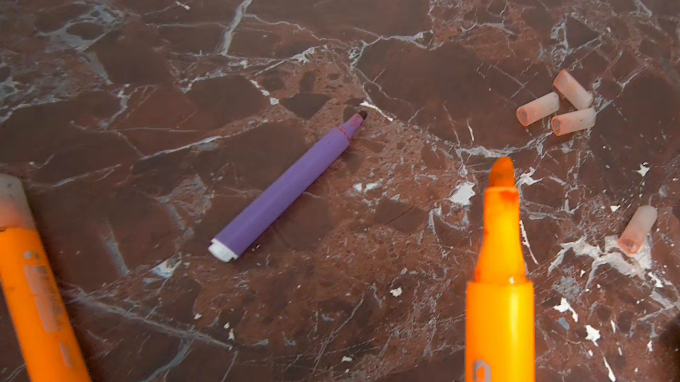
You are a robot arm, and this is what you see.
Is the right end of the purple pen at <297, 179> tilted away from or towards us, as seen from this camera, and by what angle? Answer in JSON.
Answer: {"direction": "away", "degrees": 15}
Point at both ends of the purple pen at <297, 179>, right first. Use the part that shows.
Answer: <364, 111> and <218, 258>
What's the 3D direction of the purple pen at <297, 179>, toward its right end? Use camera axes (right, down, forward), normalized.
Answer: [0.63, -0.72, 0.29]
